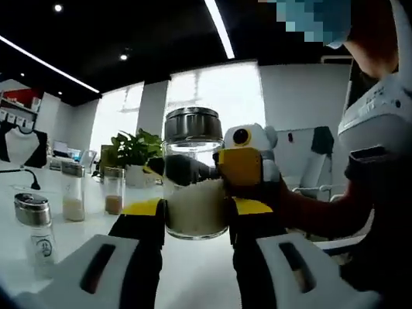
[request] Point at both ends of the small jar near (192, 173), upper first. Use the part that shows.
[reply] (190, 107) and (196, 239)
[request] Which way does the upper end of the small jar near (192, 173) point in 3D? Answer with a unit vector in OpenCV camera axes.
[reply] [-0.05, -1.00, -0.02]
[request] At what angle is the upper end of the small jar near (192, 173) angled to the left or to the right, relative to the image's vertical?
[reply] to the left by 3 degrees
